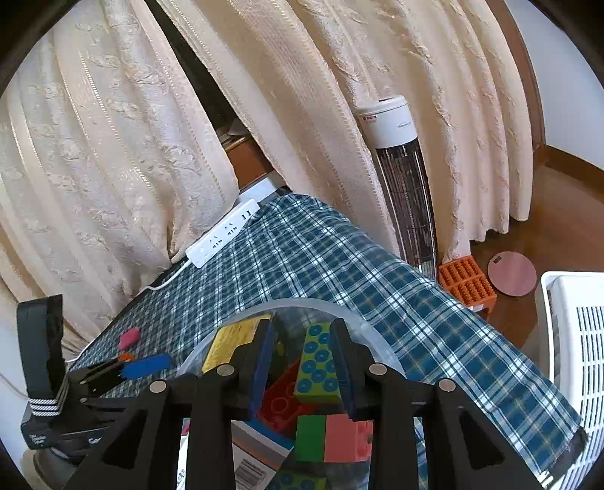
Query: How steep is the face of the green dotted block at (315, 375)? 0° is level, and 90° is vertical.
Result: 9 deg
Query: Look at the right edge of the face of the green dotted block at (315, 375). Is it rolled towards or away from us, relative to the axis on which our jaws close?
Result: towards
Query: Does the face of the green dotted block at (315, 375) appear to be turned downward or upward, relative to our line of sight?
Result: up
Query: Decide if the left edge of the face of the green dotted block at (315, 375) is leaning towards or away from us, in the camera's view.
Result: away
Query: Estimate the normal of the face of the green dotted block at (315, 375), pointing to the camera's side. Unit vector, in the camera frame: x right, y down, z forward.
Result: [-0.31, -0.78, -0.54]
